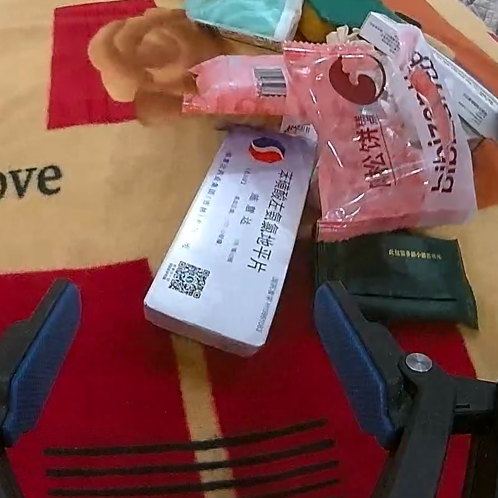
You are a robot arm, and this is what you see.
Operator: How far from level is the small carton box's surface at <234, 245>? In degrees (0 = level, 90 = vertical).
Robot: 5 degrees
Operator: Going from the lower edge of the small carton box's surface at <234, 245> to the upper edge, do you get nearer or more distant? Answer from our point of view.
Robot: more distant
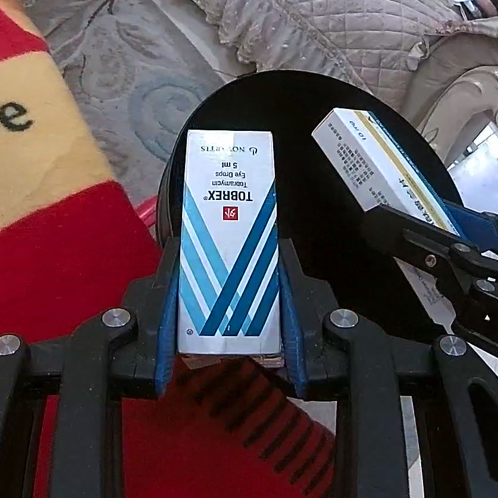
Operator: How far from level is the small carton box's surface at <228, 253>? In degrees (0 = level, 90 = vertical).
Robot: 16 degrees
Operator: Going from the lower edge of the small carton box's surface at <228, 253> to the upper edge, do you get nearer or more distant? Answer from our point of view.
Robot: more distant
